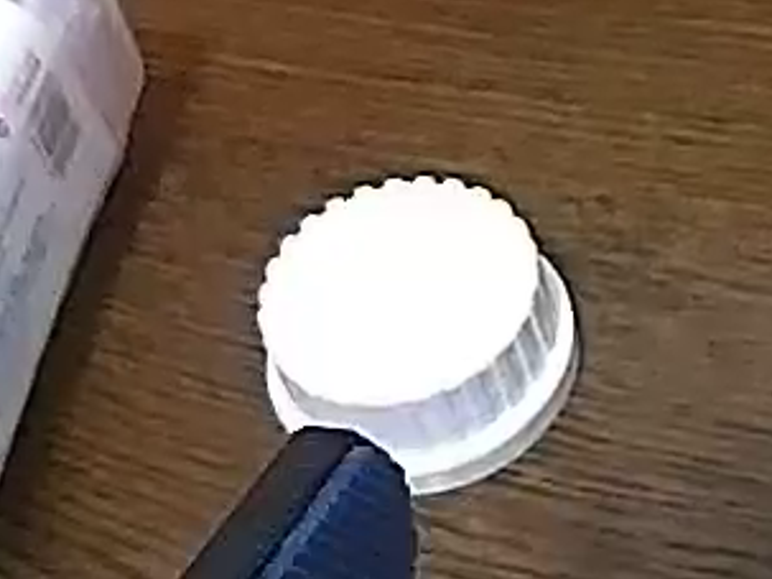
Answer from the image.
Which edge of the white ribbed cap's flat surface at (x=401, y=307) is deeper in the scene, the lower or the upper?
The upper edge.
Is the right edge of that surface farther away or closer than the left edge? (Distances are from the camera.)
Closer.
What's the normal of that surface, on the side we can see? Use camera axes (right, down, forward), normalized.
[-0.26, -0.65, -0.71]
